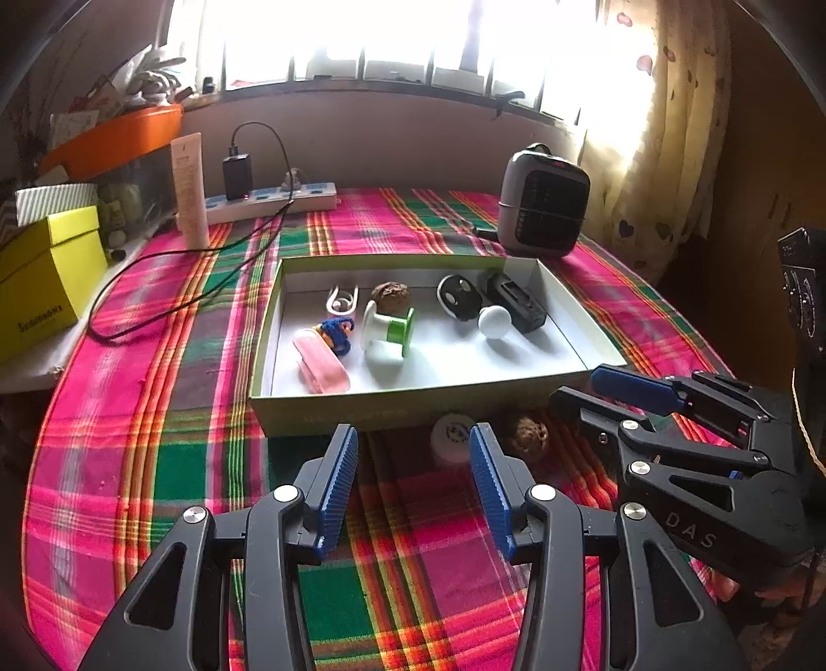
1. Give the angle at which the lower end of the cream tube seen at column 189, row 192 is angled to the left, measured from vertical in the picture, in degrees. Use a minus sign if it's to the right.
-4
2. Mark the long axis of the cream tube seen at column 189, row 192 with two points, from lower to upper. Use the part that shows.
column 196, row 250 and column 187, row 135
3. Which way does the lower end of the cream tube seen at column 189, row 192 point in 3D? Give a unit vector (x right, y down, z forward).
[-0.12, 0.81, 0.57]
